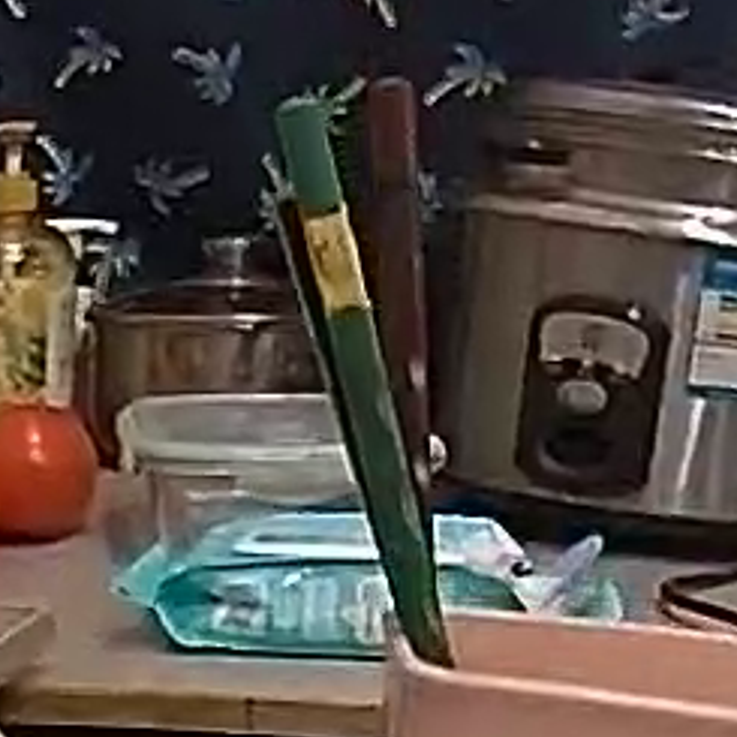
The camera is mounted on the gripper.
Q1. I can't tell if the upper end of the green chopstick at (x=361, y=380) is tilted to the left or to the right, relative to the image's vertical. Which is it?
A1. to the left

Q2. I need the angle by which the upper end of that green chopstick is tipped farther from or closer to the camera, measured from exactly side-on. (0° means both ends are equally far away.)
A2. closer to the camera by 2 degrees

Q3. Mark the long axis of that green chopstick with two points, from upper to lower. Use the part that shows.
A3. (x=291, y=97) and (x=433, y=668)

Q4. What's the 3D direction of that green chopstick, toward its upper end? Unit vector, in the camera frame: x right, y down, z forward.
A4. (-0.24, -0.97, -0.03)

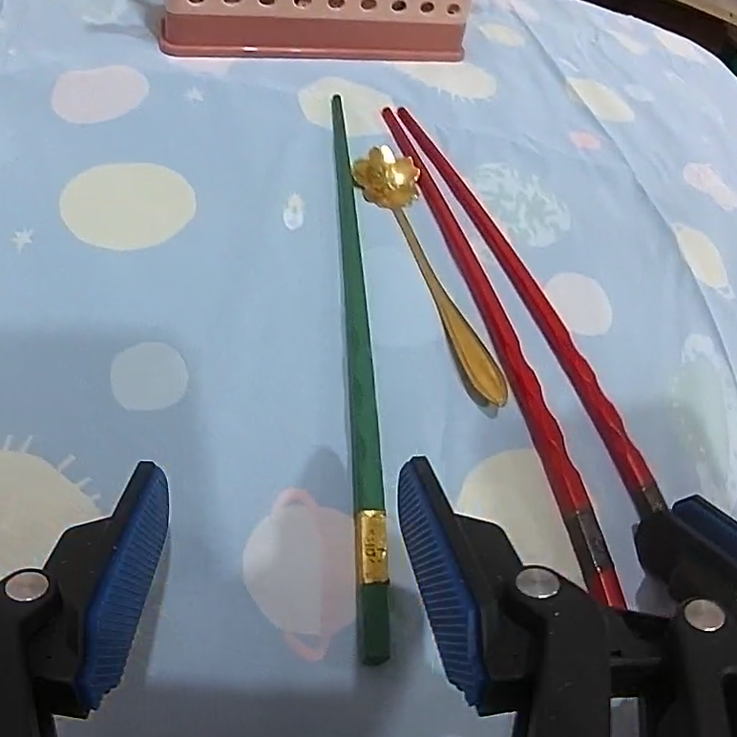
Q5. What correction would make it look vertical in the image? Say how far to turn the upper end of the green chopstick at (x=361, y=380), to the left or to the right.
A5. turn it to the right by 4 degrees

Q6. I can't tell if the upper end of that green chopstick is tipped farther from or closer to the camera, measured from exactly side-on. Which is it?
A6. farther from the camera

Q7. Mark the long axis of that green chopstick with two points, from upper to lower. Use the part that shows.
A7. (x=335, y=94) and (x=374, y=665)

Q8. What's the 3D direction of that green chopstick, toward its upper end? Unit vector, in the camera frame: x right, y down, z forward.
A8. (-0.07, -0.83, 0.56)

